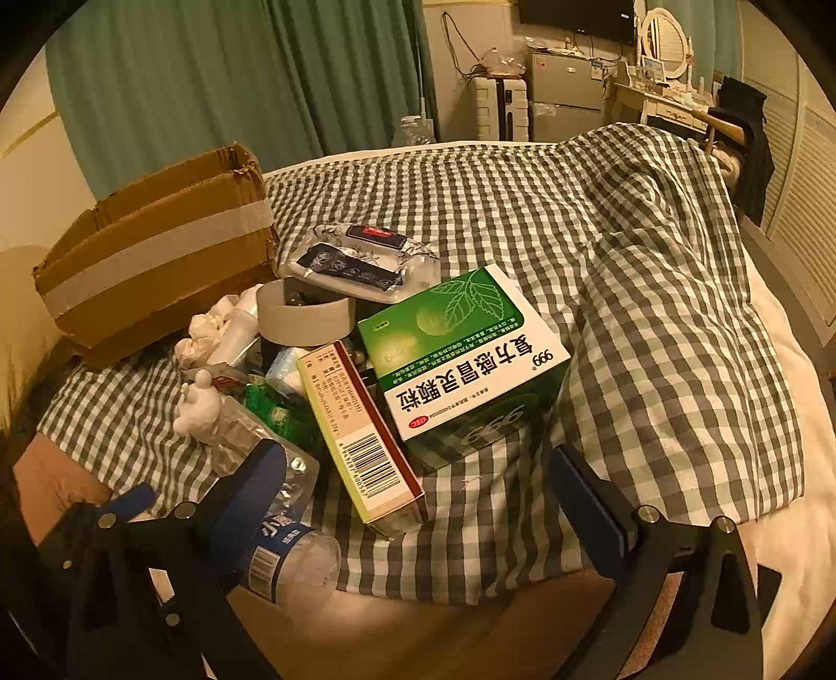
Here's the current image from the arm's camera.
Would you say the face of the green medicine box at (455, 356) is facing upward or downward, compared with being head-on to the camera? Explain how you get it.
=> Normal (right, down, forward): x=-0.20, y=-0.52, z=-0.83
Result: upward
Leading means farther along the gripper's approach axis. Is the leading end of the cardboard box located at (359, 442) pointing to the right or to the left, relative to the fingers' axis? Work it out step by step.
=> Ends: upper (316, 349); lower (408, 532)
Axis, lower to upper (right, down, forward): x=-0.49, y=-0.62, z=0.61
Fingers: x=0.00, y=-0.23, z=0.97
Result: to the left
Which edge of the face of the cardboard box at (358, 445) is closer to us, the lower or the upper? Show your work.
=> Normal (right, down, forward): x=-0.12, y=-0.64, z=-0.76
Result: the lower edge
